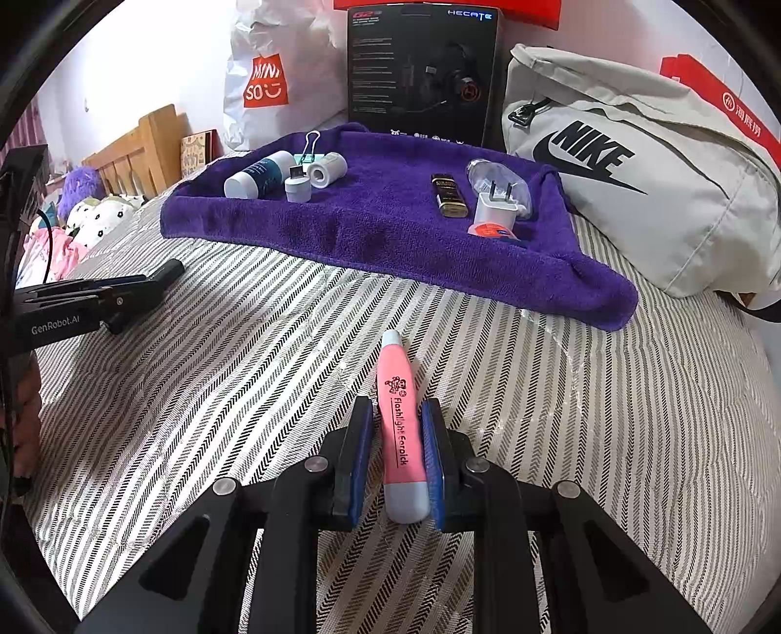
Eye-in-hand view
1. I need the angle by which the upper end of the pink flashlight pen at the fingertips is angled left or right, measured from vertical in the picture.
6 degrees left
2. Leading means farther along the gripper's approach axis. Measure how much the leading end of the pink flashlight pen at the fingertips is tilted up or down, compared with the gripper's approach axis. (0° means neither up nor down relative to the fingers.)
38 degrees up
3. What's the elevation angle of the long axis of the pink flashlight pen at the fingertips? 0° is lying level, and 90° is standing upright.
3 degrees
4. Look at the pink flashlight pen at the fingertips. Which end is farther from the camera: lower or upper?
the upper end
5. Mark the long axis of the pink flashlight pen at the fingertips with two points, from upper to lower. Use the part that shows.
(390, 330) and (409, 523)
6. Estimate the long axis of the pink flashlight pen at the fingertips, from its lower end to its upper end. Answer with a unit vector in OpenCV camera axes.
(-0.08, -0.77, 0.64)
